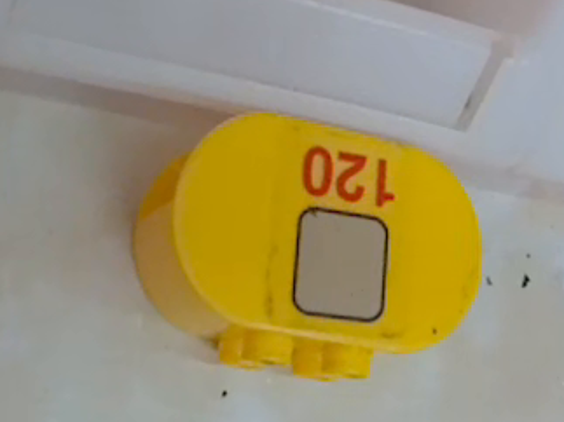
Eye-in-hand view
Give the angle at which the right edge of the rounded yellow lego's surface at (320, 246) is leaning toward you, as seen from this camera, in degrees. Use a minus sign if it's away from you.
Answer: -22
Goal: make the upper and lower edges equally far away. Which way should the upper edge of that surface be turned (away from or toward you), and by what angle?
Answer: turn it 7 degrees toward me
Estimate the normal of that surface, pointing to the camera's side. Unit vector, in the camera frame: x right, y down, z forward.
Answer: x=0.34, y=-0.14, z=-0.93
